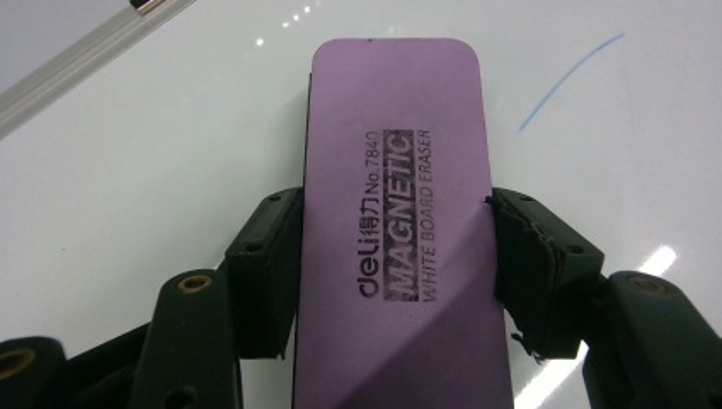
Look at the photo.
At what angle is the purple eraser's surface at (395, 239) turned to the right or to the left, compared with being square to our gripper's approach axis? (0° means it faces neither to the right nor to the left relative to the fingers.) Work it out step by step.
Normal (right, down, forward): x=-0.01, y=-0.30, z=-0.96
Fingers: x=0.00, y=-0.30, z=0.95
Result: 1 degree left.

